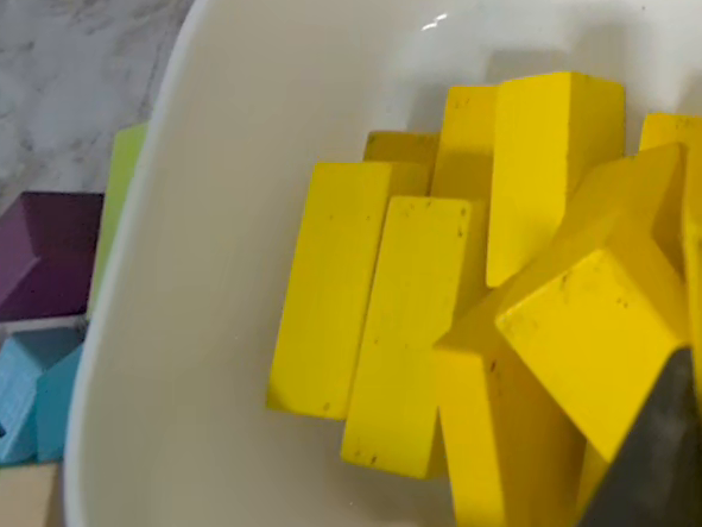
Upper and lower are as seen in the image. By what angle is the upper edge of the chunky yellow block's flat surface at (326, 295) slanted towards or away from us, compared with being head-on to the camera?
away by 1°
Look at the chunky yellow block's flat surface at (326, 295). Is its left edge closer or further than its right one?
further
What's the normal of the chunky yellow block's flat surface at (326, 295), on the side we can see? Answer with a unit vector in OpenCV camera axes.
[-0.77, -0.03, -0.64]
